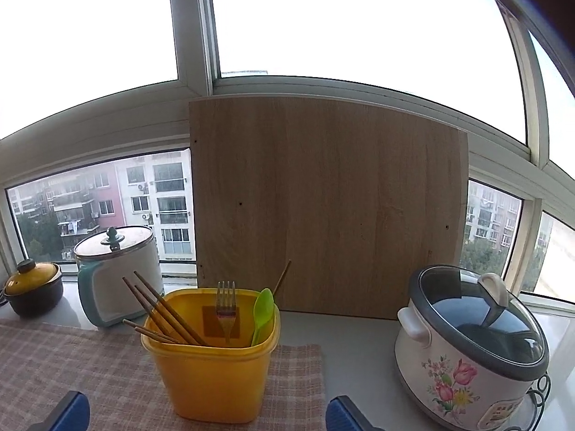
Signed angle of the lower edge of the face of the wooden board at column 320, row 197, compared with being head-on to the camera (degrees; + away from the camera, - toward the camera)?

3

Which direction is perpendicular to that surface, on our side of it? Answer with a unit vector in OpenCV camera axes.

(0.01, 0.11, -0.99)

